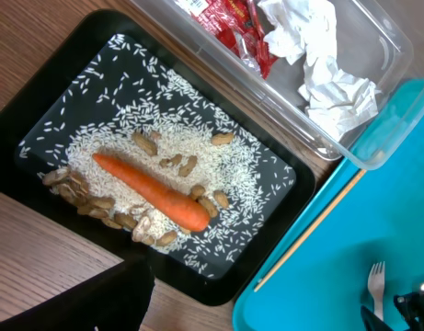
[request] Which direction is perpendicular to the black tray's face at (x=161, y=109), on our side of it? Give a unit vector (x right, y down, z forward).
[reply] (0.05, 0.10, -0.99)
